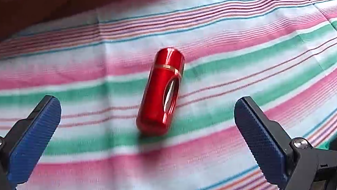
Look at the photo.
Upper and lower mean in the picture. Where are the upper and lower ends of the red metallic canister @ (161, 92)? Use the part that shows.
(172, 47) and (150, 135)
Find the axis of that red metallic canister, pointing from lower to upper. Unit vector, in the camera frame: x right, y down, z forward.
(0.21, -0.89, 0.41)
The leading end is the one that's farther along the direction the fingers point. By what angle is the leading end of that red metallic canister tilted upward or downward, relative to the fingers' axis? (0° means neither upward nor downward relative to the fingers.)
35 degrees upward.
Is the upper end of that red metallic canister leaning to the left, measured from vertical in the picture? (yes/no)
No.
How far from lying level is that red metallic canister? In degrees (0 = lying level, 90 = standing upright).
4 degrees.
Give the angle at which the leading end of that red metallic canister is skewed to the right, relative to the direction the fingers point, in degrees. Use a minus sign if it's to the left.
18
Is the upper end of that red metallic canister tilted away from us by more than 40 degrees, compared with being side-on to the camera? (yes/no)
No.
